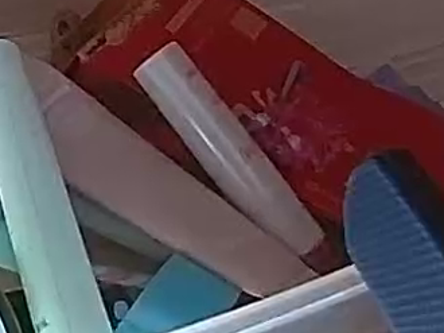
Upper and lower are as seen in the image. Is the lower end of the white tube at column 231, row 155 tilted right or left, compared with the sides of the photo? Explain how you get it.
Ends: lower column 312, row 253; upper column 149, row 56
Result: Right.

